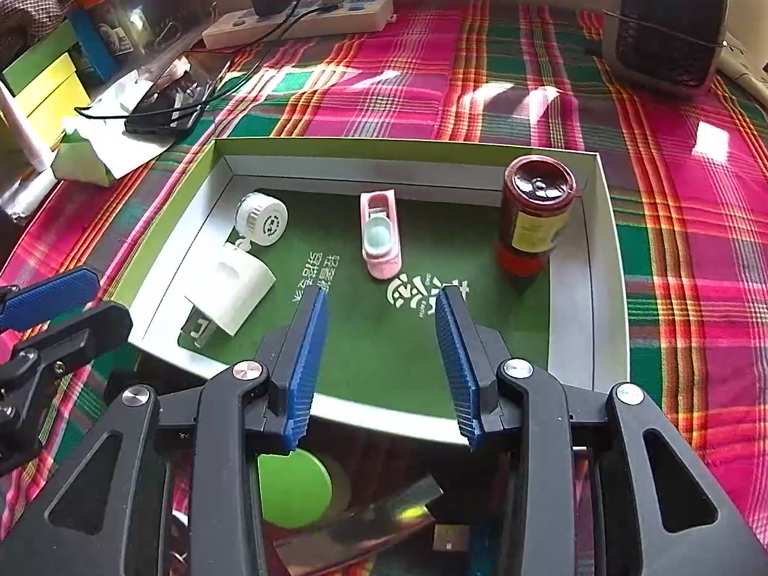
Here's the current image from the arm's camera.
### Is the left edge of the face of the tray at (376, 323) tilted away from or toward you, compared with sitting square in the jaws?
Away from me.

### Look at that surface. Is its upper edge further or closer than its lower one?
Further.

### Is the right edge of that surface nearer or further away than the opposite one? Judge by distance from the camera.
Nearer.

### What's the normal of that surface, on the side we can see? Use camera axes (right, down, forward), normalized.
[-0.13, -0.47, -0.87]

